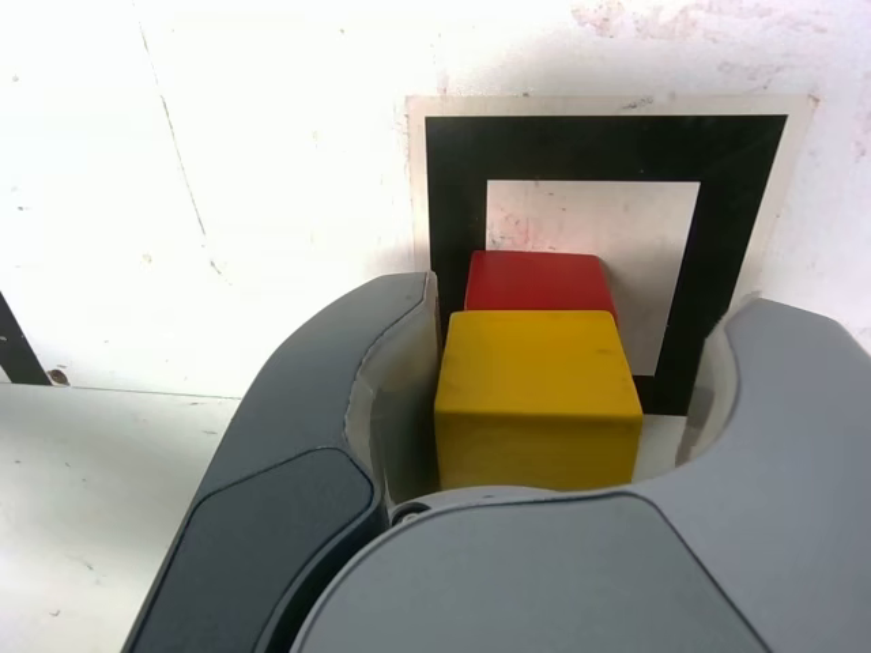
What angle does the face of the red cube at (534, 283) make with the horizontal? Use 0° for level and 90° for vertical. 86 degrees
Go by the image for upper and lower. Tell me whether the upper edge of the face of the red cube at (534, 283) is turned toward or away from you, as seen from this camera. away
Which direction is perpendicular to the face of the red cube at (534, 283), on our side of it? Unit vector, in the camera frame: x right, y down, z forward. (-0.02, -0.81, -0.59)
